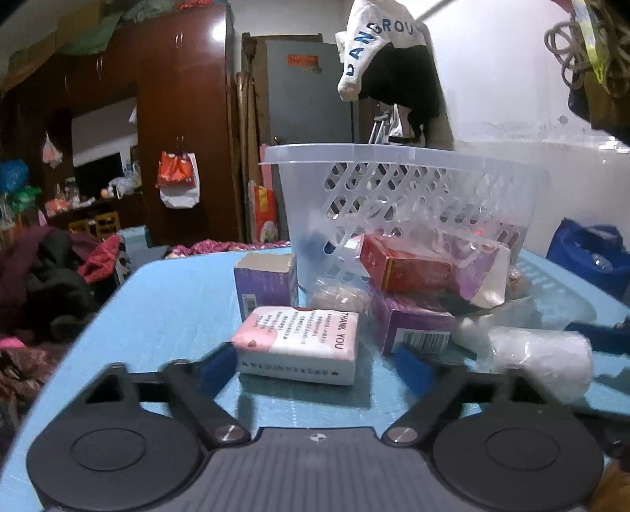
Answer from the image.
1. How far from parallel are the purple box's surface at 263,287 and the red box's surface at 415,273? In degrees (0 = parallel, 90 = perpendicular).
6 degrees
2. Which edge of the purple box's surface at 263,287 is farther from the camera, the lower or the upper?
The lower edge
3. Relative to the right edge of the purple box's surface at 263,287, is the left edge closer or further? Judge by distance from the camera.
Further
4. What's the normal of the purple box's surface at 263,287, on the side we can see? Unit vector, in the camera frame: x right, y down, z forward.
x=-0.12, y=0.26, z=-0.96
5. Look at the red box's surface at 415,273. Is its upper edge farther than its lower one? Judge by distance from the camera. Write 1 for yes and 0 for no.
0
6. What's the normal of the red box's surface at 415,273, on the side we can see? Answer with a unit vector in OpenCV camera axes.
x=-0.02, y=0.24, z=-0.97
